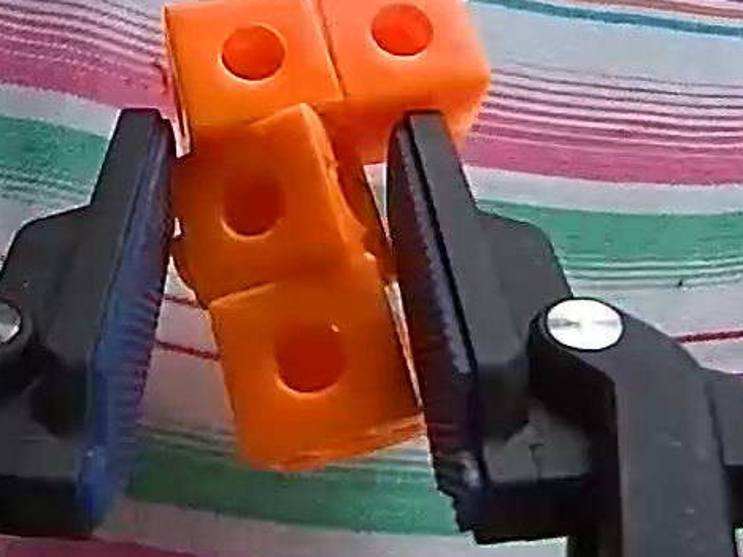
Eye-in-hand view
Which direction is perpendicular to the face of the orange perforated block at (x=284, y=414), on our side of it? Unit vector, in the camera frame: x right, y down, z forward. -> x=0.09, y=-0.06, z=-0.99
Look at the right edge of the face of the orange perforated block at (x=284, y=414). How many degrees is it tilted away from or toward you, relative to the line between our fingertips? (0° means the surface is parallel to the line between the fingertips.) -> 0 degrees
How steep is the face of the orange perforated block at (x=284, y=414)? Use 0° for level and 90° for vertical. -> 23 degrees
